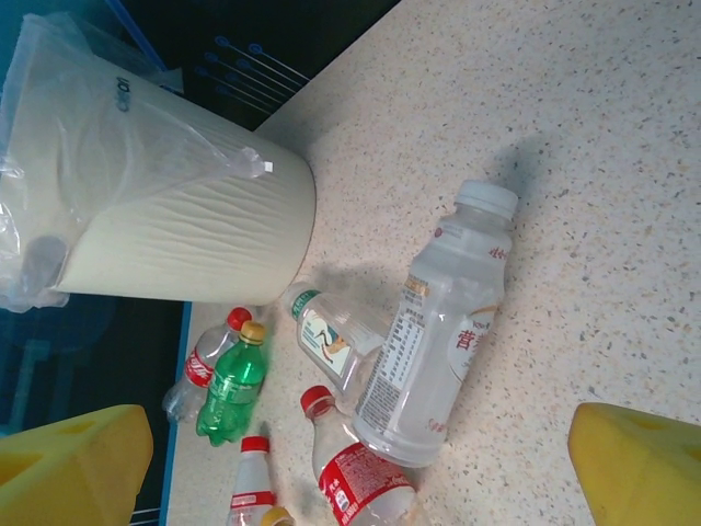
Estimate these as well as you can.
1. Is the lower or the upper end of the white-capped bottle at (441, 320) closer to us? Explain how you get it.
Ends: lower (388, 459); upper (493, 185)
Axis, upper to lower (right, down, forward): [-0.34, 0.94, 0.08]
Result: upper
